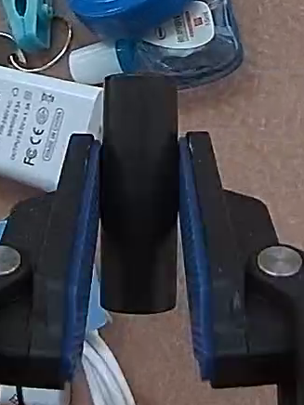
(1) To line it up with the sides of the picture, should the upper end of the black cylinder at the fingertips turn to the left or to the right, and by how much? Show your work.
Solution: Ends: upper 140,73; lower 139,314
Result: 0°
